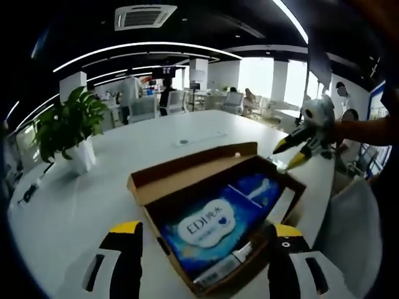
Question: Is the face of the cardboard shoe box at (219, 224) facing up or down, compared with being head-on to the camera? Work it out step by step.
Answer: Normal (right, down, forward): (-0.01, -0.84, -0.55)
Result: Up

